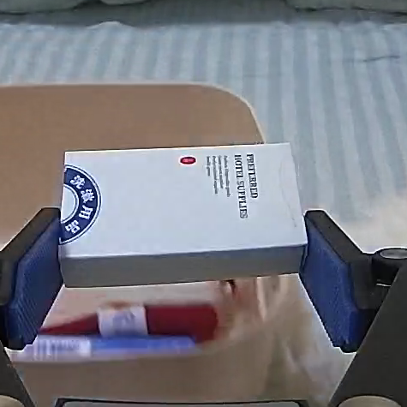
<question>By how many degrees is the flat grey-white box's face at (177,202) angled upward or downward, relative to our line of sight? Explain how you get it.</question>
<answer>Normal (right, down, forward): (0.00, -0.59, -0.81)
Result: Upward by 36°.</answer>
